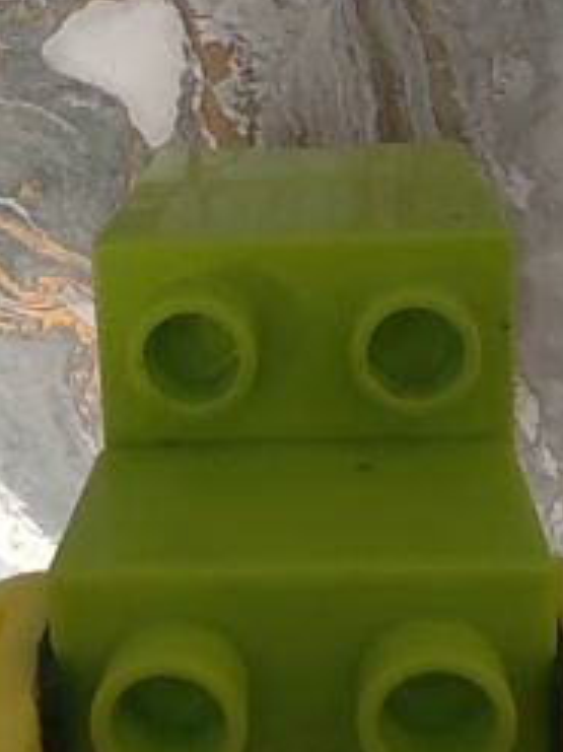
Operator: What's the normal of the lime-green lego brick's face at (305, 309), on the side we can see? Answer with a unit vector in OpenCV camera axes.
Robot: (-0.02, 0.28, -0.96)
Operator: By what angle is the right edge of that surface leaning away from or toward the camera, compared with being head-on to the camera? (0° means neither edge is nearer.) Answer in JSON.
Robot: {"direction": "none", "degrees": 0}
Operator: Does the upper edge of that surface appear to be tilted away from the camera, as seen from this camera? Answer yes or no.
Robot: No.
